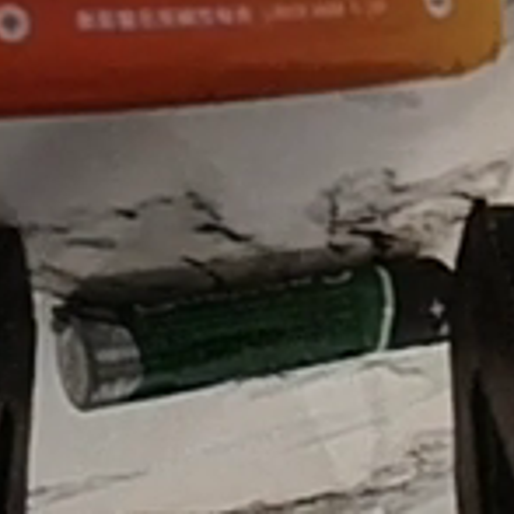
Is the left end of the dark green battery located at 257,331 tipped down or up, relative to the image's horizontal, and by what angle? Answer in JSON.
{"direction": "down", "degrees": 10}
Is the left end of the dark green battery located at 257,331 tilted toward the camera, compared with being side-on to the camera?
Yes
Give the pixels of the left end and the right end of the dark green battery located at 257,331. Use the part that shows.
58,359 and 453,292
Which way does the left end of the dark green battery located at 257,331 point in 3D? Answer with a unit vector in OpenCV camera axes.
x=-0.87, y=0.12, z=-0.48
